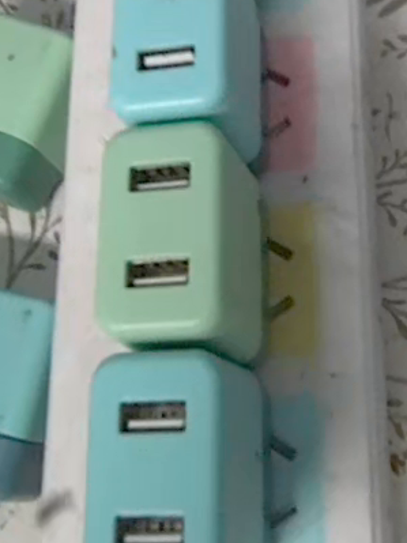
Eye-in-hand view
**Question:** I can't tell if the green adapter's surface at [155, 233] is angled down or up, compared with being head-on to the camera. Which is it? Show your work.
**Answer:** Normal (right, down, forward): x=-0.27, y=-0.24, z=-0.93
Result: up

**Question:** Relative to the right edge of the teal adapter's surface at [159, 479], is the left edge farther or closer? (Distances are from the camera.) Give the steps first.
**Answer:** Normal (right, down, forward): x=-0.25, y=-0.22, z=-0.94
Result: farther

